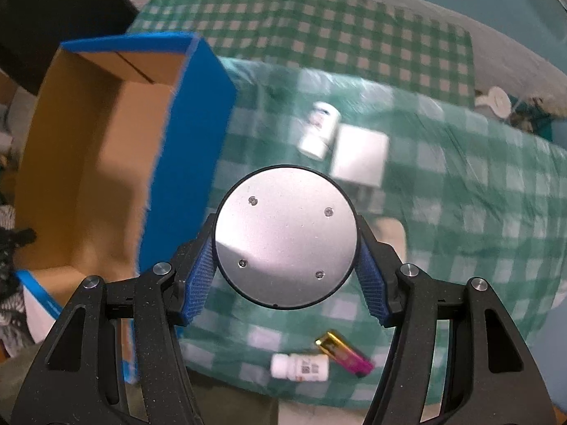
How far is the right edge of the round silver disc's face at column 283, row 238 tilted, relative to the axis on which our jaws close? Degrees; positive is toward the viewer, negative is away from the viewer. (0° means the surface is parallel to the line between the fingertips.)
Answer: 2
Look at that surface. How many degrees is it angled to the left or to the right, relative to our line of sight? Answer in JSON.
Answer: {"direction": "left", "degrees": 2}
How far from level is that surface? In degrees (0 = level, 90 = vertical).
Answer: 5 degrees
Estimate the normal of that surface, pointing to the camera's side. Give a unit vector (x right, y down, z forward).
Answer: x=-0.04, y=-0.02, z=-1.00
